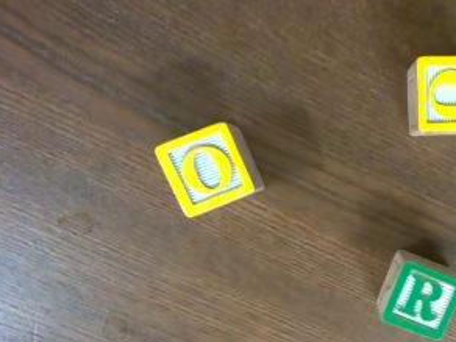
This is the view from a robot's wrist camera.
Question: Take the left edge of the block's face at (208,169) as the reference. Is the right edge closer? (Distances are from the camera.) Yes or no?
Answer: yes

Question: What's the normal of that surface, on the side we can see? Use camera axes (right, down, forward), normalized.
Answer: x=-0.20, y=0.01, z=-0.98

